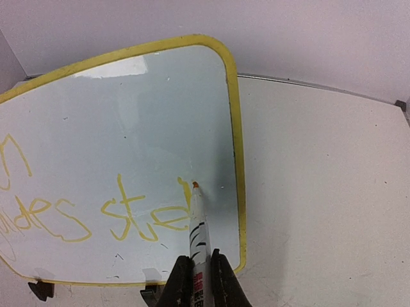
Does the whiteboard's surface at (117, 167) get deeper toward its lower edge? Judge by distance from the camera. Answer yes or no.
Yes
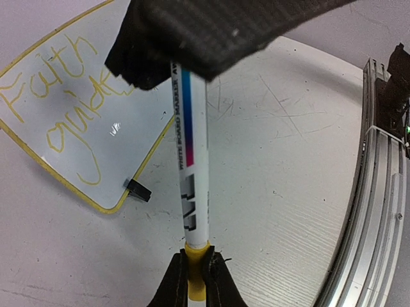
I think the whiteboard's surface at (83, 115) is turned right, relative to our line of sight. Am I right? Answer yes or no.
Yes
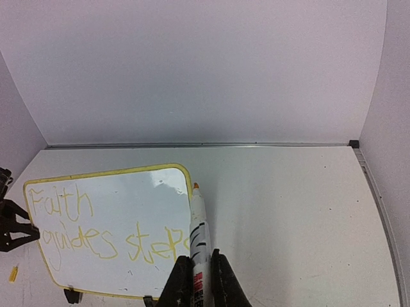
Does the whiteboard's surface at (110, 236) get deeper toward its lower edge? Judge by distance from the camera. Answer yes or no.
Yes
